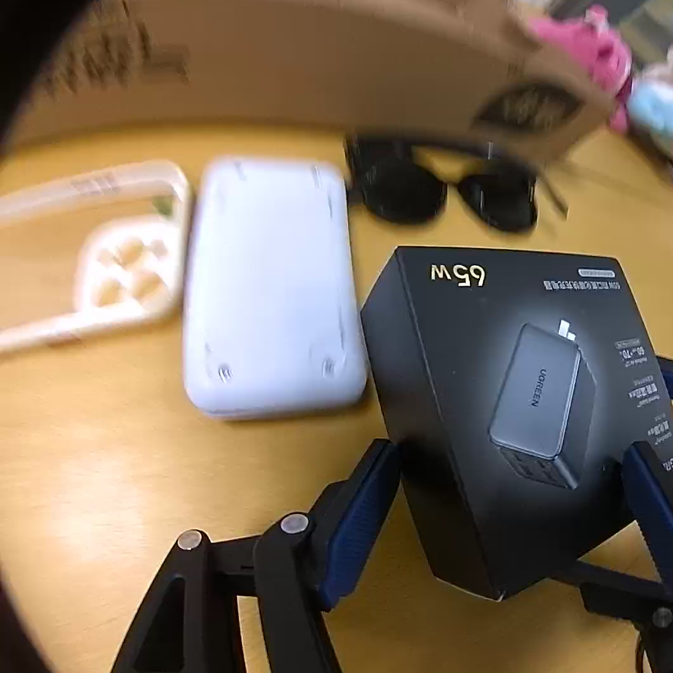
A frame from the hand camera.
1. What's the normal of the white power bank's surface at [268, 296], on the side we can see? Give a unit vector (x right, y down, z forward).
[0.18, -0.38, -0.91]
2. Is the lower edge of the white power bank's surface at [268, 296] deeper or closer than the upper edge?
Closer.
